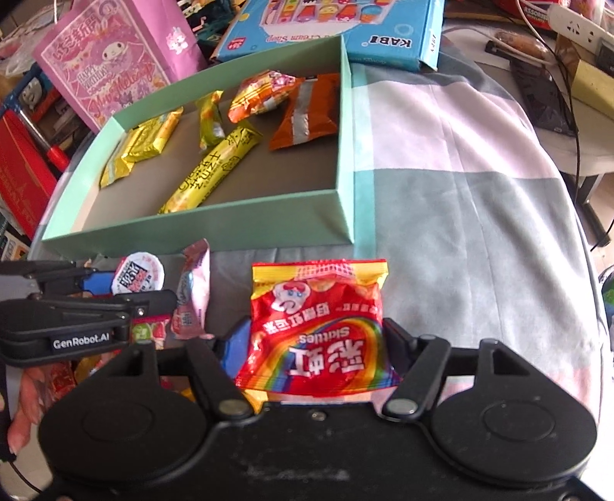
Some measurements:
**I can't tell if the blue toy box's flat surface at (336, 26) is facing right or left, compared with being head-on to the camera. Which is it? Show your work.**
Normal (right, down, forward): (-0.34, -0.04, -0.94)
Result: Left

